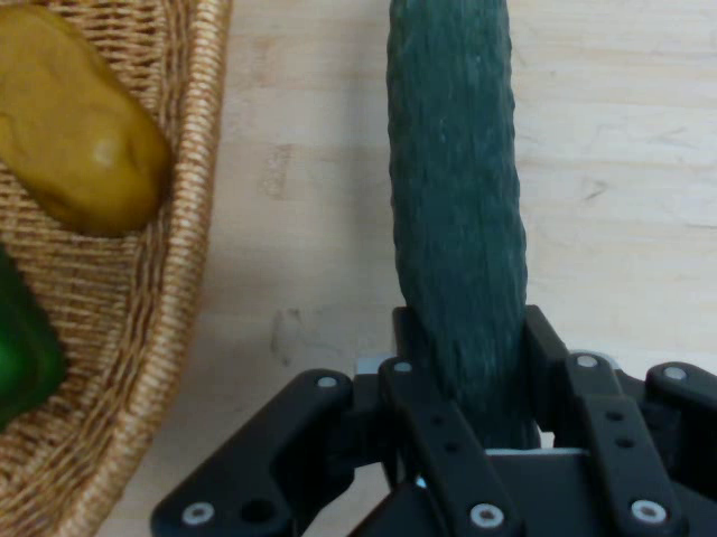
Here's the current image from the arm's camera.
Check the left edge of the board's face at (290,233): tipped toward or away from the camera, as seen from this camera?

away

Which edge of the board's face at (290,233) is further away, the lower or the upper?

upper

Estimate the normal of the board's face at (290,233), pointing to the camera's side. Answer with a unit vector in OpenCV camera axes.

(-0.07, -0.22, -0.97)

